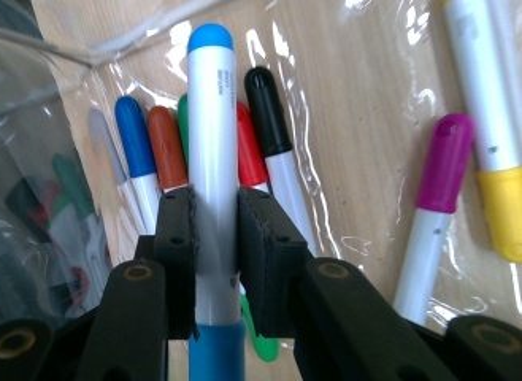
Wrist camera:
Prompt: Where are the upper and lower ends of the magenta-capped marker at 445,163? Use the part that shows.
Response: 459,114 and 433,210

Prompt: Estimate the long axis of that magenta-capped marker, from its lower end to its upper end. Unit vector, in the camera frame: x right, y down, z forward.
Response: x=0.19, y=-0.98, z=-0.09

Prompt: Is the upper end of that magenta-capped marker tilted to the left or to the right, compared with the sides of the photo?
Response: right

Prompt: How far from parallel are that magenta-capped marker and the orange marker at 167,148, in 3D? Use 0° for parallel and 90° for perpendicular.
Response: 23°

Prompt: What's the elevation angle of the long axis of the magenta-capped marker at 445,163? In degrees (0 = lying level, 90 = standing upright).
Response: 4°

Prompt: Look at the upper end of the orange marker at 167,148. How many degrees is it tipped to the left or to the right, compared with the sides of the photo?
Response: 13° left

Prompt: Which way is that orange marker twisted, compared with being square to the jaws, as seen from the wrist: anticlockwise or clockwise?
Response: anticlockwise

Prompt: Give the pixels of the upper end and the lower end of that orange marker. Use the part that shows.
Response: 157,106 and 176,189

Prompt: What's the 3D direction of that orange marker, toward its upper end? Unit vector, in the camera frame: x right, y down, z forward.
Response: x=-0.21, y=-0.97, z=-0.10

